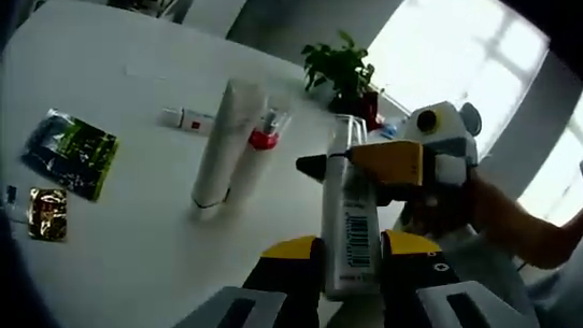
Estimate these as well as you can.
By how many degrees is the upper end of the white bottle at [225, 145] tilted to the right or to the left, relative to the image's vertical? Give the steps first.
Ends: upper [252, 82]; lower [204, 209]
Result: 21° right
